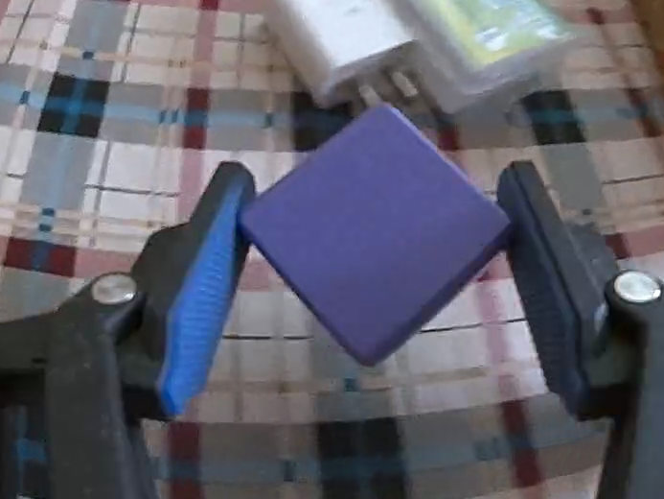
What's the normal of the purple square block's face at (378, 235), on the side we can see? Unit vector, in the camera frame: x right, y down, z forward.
(-0.07, -0.26, -0.96)
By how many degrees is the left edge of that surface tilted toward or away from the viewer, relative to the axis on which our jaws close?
away from the viewer by 1°
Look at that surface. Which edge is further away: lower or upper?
the upper edge
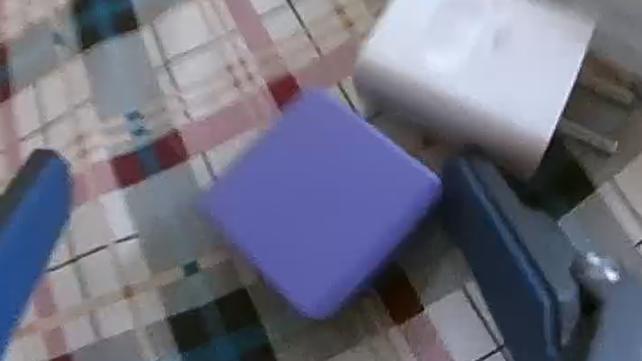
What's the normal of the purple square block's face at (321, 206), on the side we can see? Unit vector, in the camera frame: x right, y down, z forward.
(-0.18, -0.27, -0.95)
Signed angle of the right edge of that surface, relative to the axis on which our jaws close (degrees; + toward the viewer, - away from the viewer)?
18
